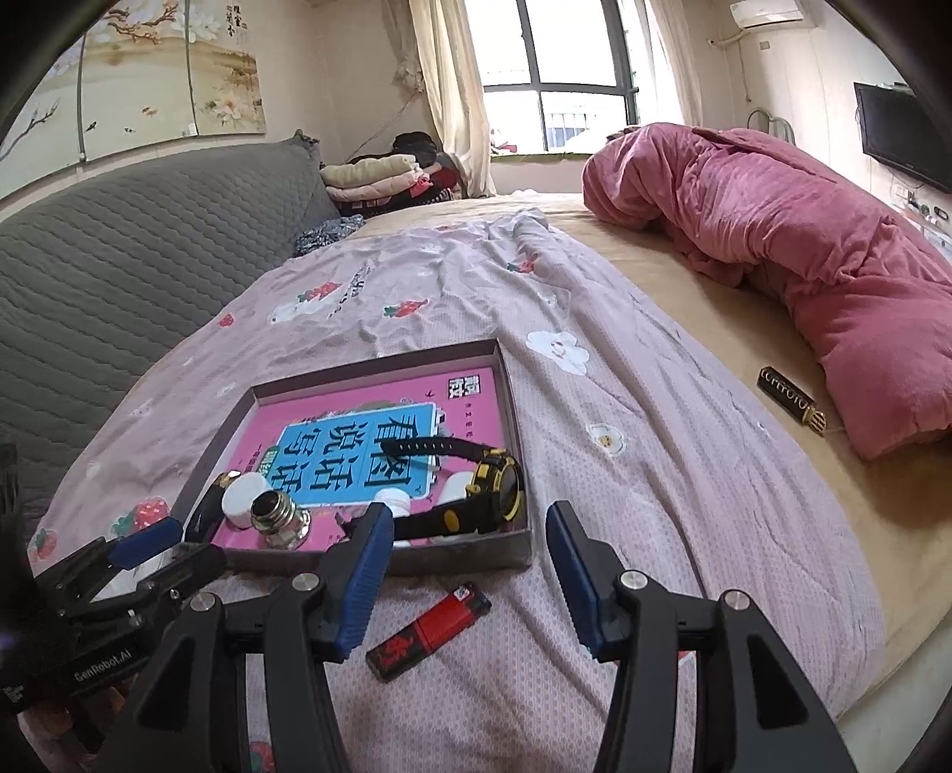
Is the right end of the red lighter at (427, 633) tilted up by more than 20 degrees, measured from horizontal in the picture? Yes
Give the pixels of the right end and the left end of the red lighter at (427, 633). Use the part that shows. (480, 590) and (372, 672)
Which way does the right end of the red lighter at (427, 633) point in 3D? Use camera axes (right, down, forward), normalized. [0.74, -0.47, 0.47]
